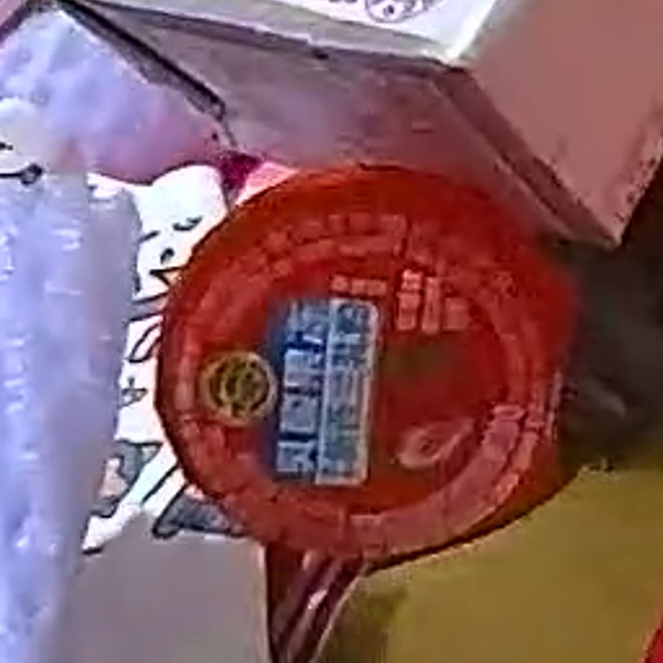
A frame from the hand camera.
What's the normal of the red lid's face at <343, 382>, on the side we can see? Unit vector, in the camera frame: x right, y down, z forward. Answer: x=-0.06, y=0.37, z=-0.93
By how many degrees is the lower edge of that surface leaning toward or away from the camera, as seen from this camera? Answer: Away from the camera by 23°
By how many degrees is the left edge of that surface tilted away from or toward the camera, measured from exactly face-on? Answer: Away from the camera by 3°
